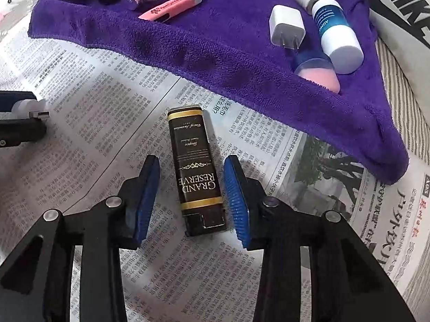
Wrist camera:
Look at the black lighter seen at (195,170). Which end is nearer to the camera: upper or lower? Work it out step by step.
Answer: Ends: upper (182,107); lower (209,233)
Axis, lower to upper (right, down, forward): x=-0.23, y=-0.94, z=0.24
Result: lower
